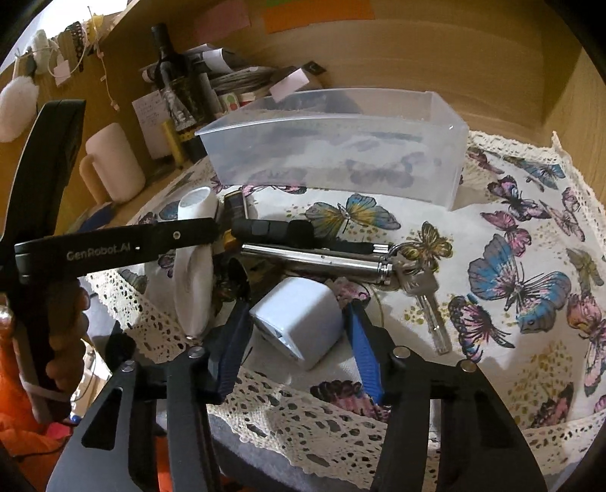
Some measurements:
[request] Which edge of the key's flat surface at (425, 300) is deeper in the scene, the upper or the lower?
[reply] Upper.
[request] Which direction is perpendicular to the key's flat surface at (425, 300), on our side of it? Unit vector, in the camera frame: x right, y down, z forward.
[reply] [-0.17, -0.70, -0.69]
